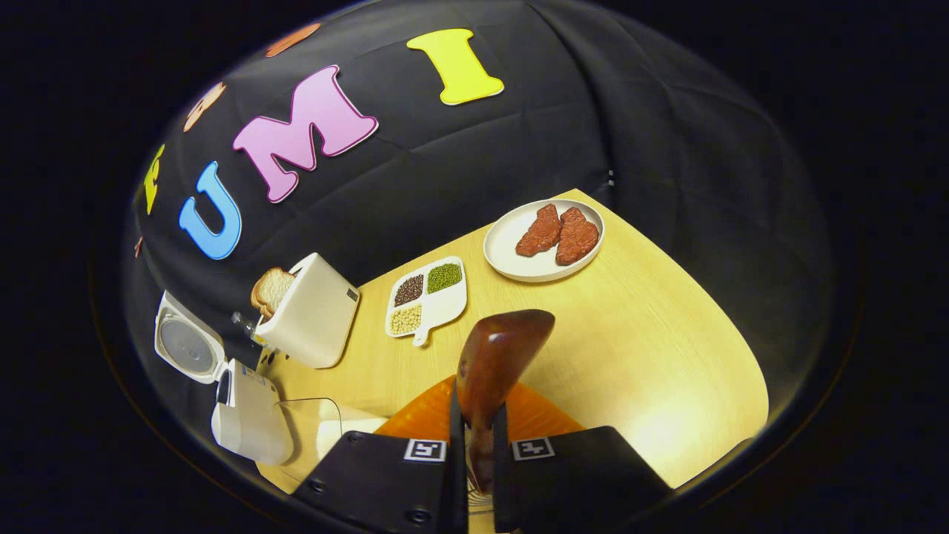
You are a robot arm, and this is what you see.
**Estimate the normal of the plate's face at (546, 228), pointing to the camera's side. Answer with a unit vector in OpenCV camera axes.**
[-0.52, -0.61, -0.60]

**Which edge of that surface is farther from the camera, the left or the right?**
Left

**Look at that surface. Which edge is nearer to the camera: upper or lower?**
Lower

